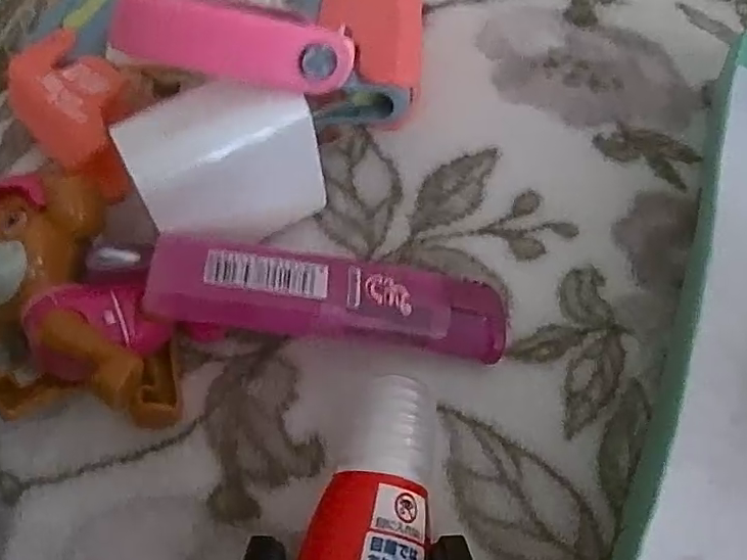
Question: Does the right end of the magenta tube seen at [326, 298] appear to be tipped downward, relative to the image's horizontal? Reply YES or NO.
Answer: YES

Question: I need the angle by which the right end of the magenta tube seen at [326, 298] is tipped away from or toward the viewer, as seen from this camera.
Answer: 7 degrees away from the viewer

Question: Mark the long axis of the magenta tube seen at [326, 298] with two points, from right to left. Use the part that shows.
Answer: [509, 327] and [143, 274]

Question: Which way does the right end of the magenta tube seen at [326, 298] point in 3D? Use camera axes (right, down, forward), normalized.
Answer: (0.97, 0.16, 0.18)

